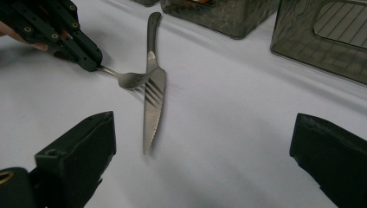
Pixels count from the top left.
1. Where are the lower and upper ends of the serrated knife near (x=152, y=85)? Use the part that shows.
(x=152, y=153) and (x=152, y=11)
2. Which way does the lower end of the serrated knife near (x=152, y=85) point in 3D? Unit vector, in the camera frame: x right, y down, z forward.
(0.10, 0.78, -0.62)
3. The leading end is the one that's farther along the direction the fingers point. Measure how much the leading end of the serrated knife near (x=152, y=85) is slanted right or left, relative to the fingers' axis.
left by 7°
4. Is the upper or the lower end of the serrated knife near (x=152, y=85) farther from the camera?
upper
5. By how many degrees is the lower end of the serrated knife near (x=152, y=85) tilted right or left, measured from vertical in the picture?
0°
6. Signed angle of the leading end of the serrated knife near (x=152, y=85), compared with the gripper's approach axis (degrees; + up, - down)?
34
